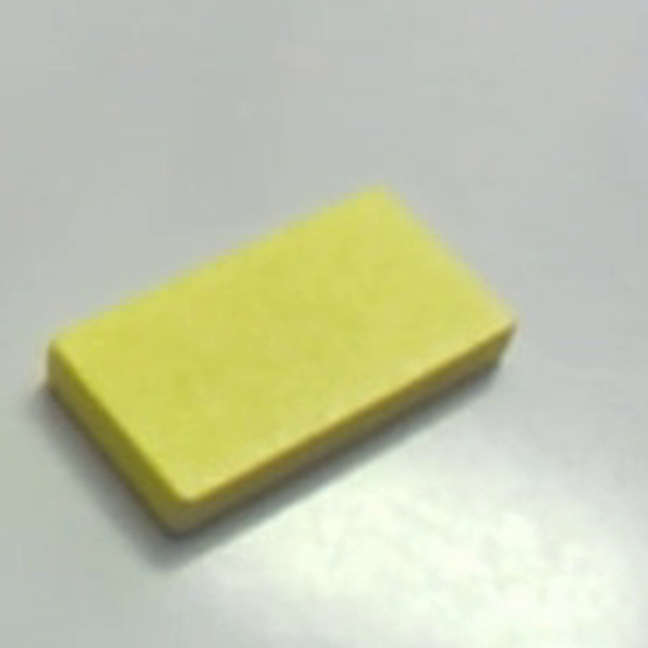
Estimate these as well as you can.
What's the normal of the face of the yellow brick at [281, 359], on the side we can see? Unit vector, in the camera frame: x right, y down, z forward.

[0.22, -0.63, -0.74]

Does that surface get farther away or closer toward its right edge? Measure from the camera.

farther away

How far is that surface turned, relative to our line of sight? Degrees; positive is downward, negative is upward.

-39

